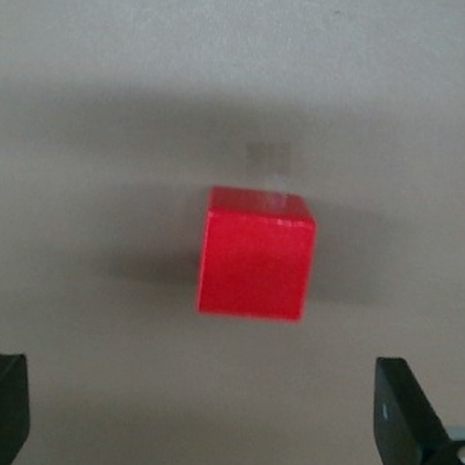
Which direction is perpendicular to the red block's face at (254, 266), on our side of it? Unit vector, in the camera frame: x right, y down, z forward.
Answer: [-0.01, 0.35, -0.94]
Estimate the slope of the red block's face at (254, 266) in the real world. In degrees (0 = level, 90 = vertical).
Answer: 3°
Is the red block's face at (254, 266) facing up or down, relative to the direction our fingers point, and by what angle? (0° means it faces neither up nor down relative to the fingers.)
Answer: 7° down
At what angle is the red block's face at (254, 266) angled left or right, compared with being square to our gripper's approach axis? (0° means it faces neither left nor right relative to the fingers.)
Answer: 0°
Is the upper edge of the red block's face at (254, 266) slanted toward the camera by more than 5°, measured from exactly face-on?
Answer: Yes
